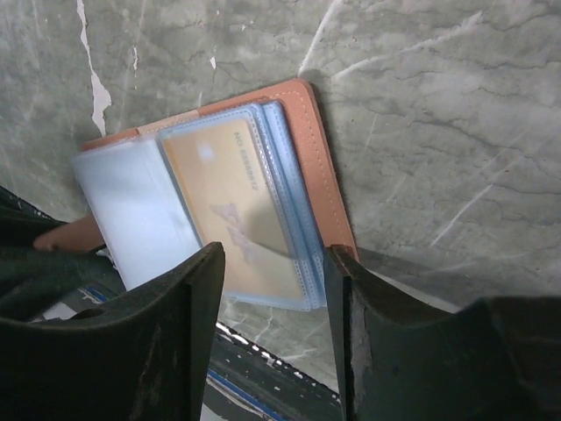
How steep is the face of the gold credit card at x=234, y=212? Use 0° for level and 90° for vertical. 1°
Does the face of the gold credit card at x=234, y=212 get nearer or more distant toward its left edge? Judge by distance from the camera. more distant
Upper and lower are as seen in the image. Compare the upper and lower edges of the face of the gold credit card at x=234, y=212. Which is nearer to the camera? the upper edge
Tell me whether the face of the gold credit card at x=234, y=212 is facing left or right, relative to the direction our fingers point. left
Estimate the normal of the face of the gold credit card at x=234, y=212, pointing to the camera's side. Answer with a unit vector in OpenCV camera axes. (-0.50, 0.44, -0.74)
